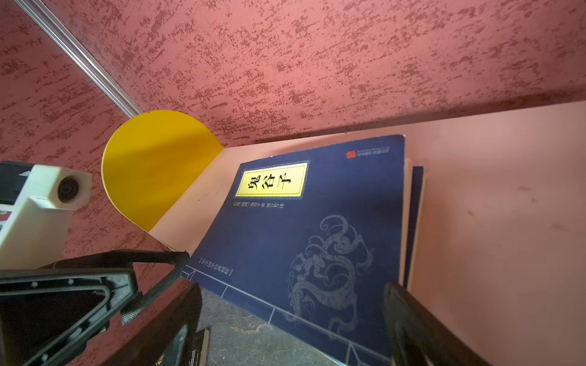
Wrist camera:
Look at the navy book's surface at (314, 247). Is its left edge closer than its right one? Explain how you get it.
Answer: Normal (right, down, forward): [-0.54, -0.53, -0.65]
Result: No
